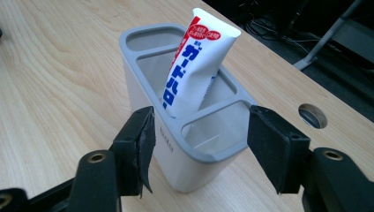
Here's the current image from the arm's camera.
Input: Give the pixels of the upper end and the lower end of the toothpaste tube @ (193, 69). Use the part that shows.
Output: (217, 17) and (171, 116)
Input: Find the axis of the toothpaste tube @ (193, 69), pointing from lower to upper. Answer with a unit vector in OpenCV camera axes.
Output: [0.41, -0.84, -0.35]
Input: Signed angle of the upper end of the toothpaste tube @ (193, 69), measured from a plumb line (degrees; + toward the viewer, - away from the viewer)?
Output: -32
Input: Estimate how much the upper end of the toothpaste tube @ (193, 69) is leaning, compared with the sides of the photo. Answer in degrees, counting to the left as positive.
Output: -25
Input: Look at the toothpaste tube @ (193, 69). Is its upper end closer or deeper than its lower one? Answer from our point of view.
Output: closer
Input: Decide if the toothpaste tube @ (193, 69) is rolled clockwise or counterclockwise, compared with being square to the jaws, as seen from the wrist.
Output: CW
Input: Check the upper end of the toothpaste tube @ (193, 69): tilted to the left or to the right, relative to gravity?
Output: right
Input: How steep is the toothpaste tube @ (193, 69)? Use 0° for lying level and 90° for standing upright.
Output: 56°
